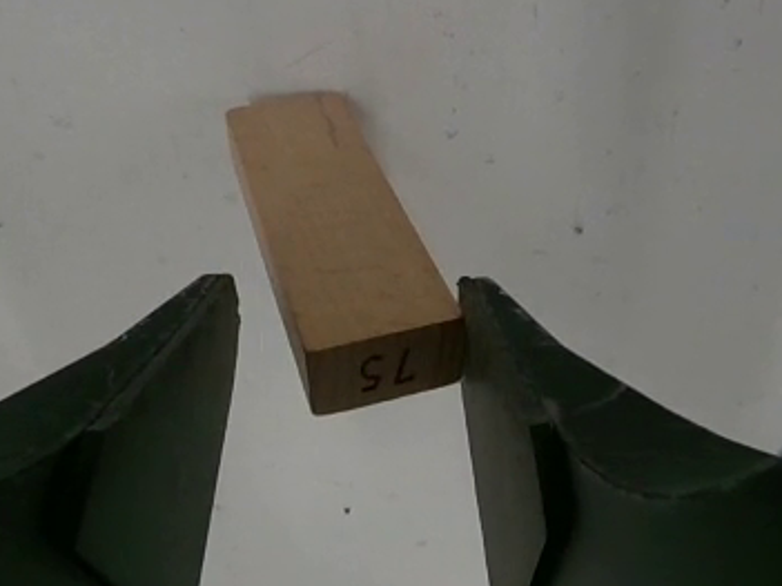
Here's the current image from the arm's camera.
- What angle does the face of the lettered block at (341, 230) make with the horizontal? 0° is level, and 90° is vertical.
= 89 degrees
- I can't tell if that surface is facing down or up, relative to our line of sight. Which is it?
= up
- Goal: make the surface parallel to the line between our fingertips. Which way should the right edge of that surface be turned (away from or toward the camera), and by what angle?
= turn it away from the camera by 2 degrees
